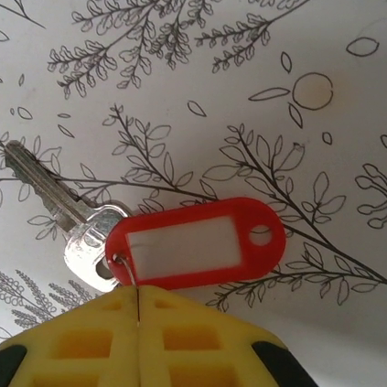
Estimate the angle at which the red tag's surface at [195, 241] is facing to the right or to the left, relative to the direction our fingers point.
To the left by 16 degrees.
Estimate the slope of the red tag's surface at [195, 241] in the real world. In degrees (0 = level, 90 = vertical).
1 degree.
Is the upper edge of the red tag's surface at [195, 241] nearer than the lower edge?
Yep.
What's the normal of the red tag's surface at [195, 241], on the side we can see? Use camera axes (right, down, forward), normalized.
x=-0.10, y=0.22, z=-0.97
